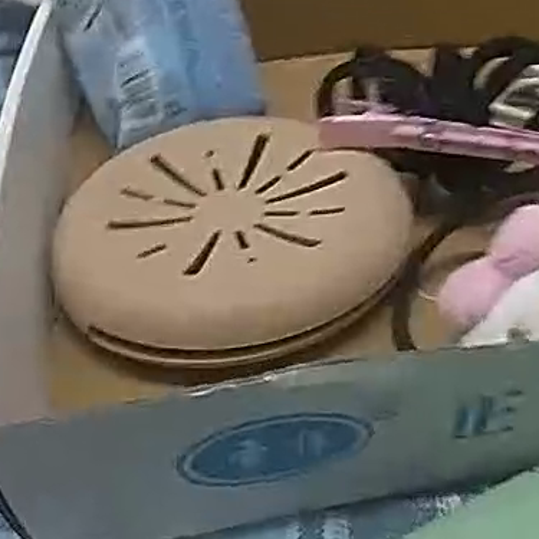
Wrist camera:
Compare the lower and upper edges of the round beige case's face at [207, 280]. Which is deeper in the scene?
The upper edge

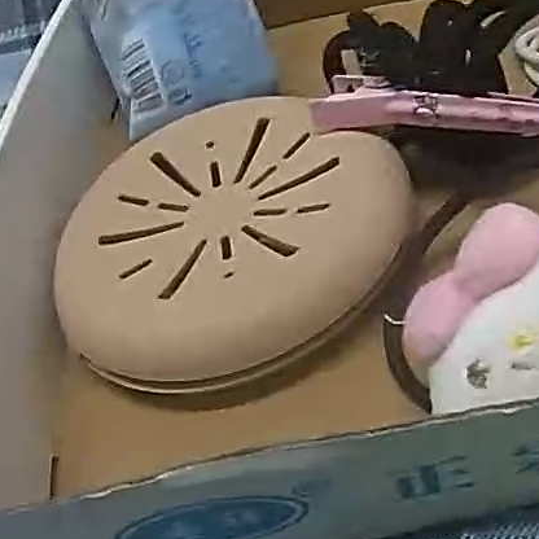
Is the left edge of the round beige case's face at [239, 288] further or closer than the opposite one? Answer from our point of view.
Further

